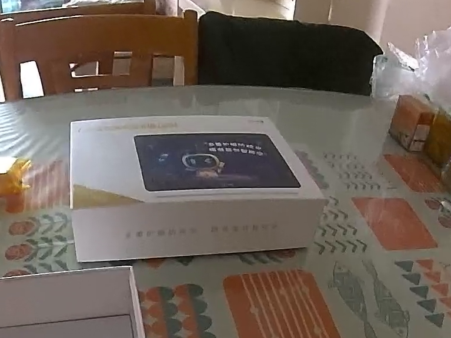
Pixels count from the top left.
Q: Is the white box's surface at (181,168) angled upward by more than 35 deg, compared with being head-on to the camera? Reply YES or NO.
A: YES
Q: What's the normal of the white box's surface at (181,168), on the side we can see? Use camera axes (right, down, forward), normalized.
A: x=0.14, y=-0.83, z=-0.54
